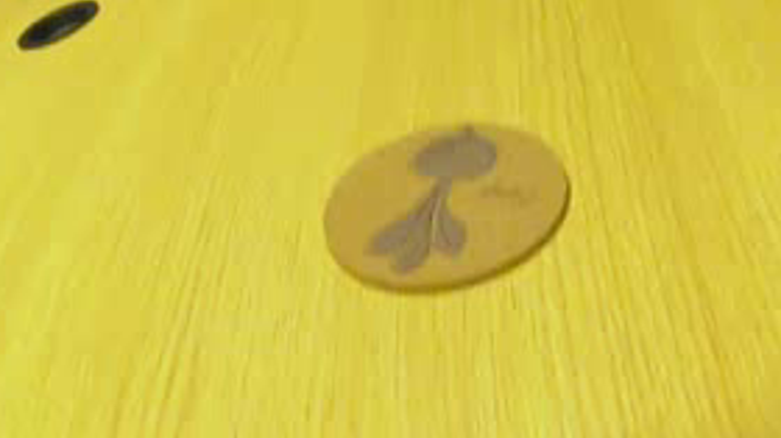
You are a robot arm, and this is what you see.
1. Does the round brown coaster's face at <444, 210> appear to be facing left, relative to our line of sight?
yep
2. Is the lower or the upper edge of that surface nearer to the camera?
lower
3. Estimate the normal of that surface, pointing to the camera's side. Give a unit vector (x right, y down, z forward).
[-0.25, -0.70, -0.66]
